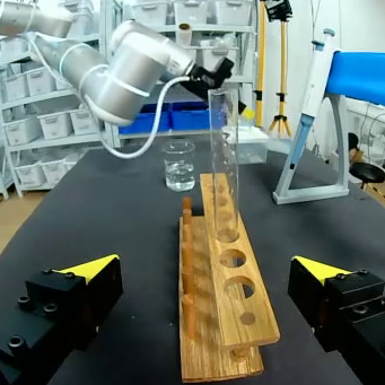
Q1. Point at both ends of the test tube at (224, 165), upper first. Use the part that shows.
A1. (222, 89) and (225, 242)

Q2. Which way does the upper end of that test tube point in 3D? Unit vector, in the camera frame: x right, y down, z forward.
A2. x=-0.07, y=-0.91, z=-0.42

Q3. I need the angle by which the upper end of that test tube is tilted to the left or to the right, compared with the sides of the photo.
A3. to the left by 1°

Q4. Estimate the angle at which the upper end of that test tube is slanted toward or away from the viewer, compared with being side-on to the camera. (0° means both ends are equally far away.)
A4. toward the viewer by 21°

